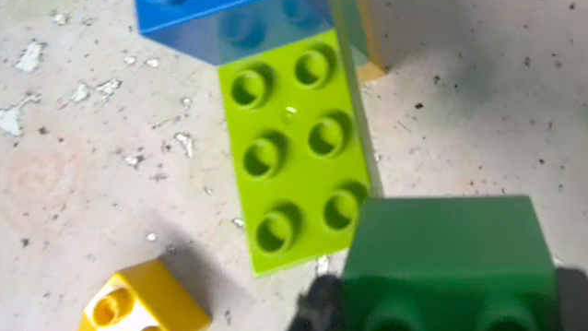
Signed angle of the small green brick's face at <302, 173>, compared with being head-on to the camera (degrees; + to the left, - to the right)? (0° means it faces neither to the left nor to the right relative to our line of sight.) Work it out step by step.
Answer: Normal (right, down, forward): x=-0.23, y=0.05, z=-0.97
Result: 13
